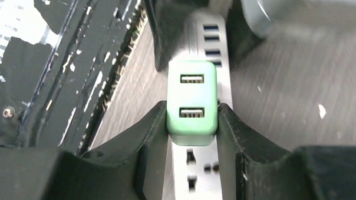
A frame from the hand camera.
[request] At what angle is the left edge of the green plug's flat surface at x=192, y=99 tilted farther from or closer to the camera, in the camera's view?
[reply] 2° farther from the camera
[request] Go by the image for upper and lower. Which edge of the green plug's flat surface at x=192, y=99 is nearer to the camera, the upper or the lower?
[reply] the lower edge
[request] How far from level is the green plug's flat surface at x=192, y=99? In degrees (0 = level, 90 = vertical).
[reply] 17°
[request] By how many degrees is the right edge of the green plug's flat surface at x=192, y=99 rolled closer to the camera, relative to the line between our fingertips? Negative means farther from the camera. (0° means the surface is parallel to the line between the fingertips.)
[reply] 1
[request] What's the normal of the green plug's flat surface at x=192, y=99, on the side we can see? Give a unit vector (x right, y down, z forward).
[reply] (-0.08, -0.28, -0.96)
